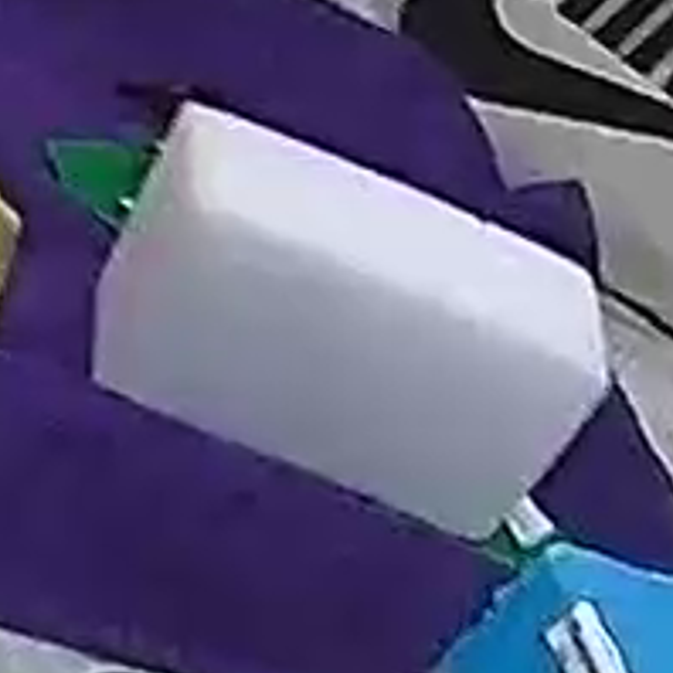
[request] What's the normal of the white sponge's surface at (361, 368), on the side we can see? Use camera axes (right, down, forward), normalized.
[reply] (0.06, 0.62, -0.78)
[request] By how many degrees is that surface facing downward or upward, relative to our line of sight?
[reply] Down by 39°
